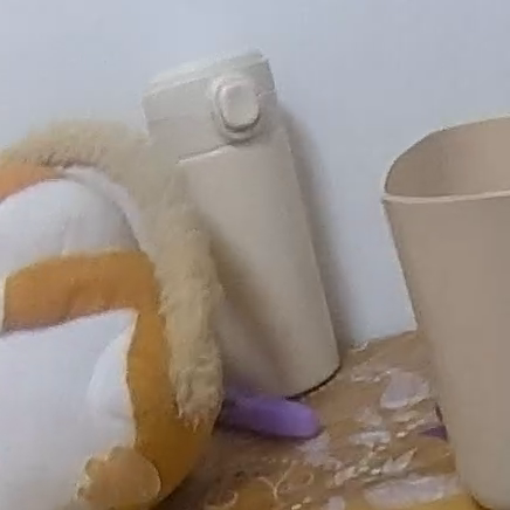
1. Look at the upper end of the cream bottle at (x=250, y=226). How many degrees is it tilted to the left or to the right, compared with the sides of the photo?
14 deg left
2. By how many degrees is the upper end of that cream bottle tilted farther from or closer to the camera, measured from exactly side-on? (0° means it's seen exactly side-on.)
11 deg closer
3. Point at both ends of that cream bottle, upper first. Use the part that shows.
(x=211, y=58) and (x=295, y=396)
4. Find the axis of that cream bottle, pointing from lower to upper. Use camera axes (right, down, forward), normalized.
[-0.26, -0.94, -0.22]
